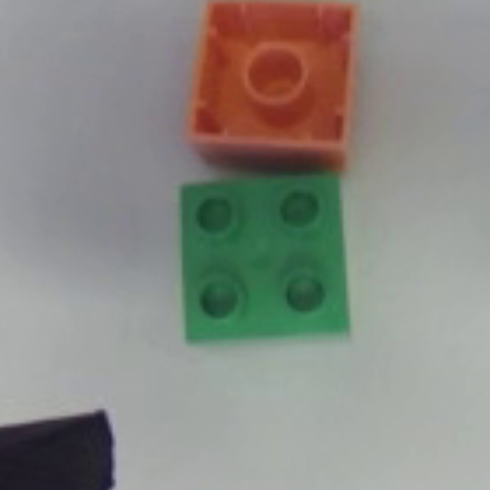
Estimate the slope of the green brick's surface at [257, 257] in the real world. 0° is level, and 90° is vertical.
4°

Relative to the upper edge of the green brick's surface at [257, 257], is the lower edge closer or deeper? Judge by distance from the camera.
Closer

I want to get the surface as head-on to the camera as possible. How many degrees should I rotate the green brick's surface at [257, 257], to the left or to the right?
Turn it 5° to the right

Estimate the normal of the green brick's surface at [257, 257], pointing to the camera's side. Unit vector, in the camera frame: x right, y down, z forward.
(-0.10, -0.23, -0.97)

